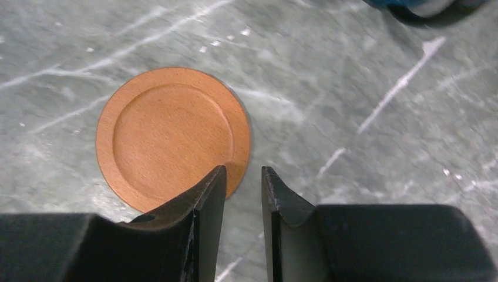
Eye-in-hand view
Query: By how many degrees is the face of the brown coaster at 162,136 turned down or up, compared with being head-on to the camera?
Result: Up by 2 deg
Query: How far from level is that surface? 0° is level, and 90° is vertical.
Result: 1 deg
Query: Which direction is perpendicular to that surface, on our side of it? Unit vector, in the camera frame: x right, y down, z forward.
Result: (0.12, -0.01, -0.99)
